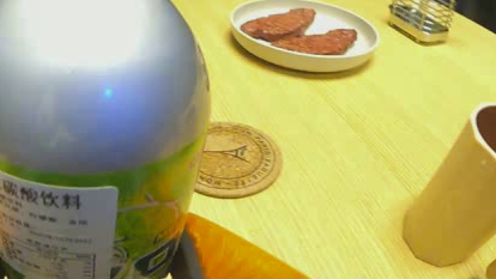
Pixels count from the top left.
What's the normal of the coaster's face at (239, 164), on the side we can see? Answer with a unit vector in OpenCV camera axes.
[0.17, -0.73, -0.67]

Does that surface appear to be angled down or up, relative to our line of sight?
up

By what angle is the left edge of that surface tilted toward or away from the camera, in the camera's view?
toward by 13 degrees

